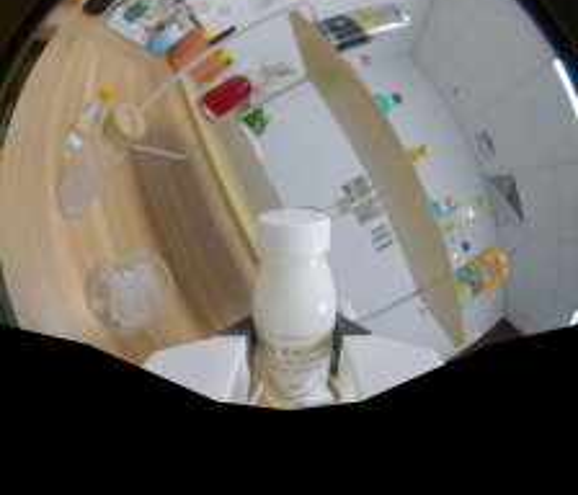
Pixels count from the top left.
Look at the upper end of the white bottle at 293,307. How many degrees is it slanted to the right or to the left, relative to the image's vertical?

1 degree left.

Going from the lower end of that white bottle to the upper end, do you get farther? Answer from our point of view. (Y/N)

N

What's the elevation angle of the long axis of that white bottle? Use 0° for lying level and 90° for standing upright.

27 degrees.

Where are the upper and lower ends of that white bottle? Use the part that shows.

291,209 and 295,400

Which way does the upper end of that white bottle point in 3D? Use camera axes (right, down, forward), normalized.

(-0.03, -0.96, -0.27)

